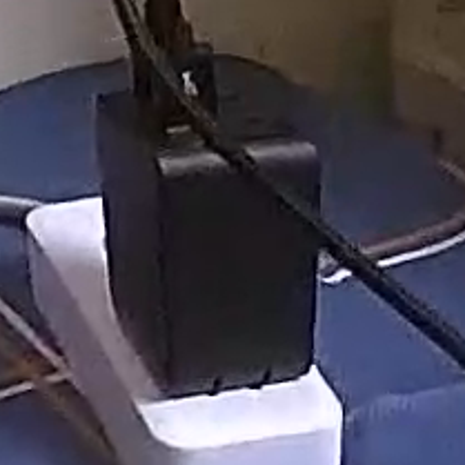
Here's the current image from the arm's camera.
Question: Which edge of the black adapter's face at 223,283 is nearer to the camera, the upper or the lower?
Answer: The upper edge

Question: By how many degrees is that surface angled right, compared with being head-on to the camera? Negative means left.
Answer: 23

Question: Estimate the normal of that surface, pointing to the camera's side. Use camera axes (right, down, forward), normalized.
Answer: x=0.34, y=0.50, z=-0.79

